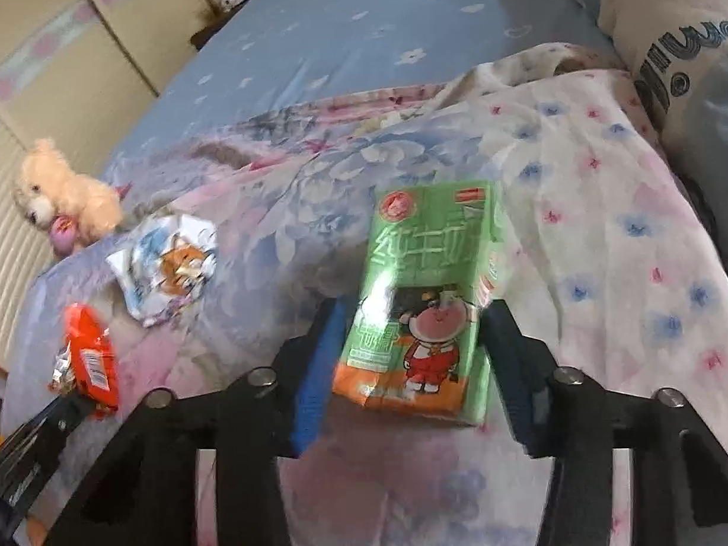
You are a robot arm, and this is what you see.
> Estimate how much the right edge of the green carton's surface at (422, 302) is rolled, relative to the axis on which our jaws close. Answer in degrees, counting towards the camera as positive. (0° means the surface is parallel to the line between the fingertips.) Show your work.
Normal (right, down, forward): [-0.42, -0.38, -0.82]
Line between the fingertips: [0.99, 0.01, -0.12]
Result: 19
